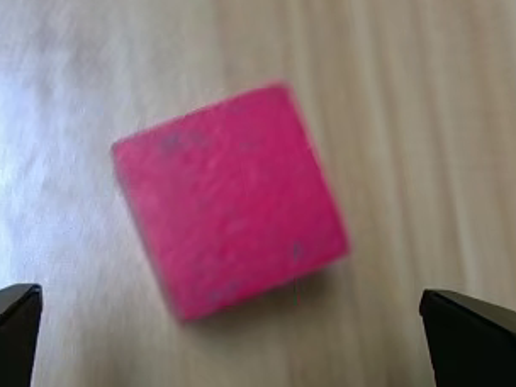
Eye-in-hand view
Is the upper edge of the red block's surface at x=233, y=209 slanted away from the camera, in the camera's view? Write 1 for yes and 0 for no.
1
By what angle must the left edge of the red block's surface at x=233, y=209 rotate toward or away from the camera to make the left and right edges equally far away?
Turn it away from the camera by 8°
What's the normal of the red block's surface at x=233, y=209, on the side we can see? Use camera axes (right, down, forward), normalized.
[0.16, -0.22, -0.96]
